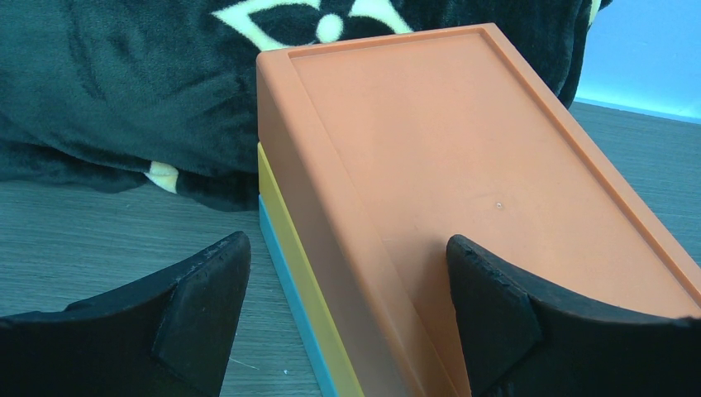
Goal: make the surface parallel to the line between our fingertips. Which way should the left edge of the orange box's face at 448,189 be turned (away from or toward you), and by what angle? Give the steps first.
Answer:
Normal (right, down, forward): (0.19, -0.49, -0.85)
Line between the fingertips: (1.00, 0.00, 0.00)
Result: turn it away from me by 11°
